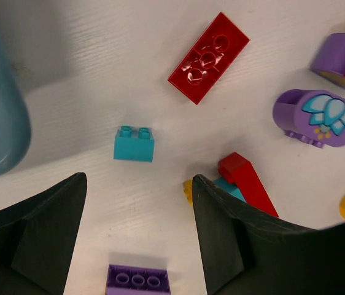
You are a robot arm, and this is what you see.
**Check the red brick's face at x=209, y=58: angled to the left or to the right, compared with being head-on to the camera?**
Right.

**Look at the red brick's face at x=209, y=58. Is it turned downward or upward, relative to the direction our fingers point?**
Up.

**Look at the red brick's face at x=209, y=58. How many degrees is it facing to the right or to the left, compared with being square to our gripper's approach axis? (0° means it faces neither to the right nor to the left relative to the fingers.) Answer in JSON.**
{"direction": "right", "degrees": 4}

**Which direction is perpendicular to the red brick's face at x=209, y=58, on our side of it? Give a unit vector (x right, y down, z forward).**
[0.16, 0.24, -0.96]

